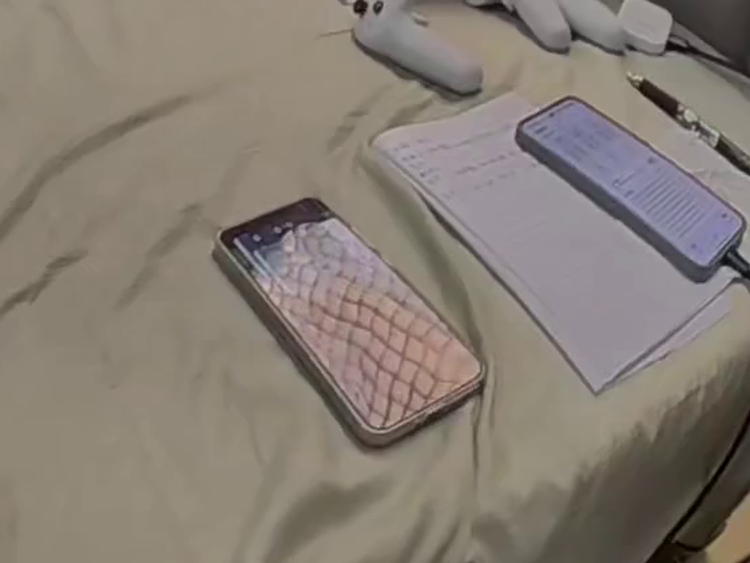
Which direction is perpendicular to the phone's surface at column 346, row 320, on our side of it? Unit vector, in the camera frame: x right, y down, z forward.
[0.15, -0.73, -0.66]
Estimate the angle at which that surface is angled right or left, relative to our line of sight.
12° right.
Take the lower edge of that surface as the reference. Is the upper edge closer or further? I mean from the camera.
Further.
